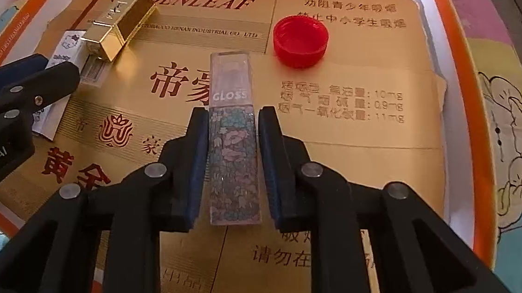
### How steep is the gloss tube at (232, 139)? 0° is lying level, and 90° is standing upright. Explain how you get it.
Ends: upper (228, 51); lower (237, 225)
Axis, lower to upper (right, down, forward): [-0.09, -0.94, 0.31]
Up: [-0.03, -0.34, -0.94]
Result: 2 degrees

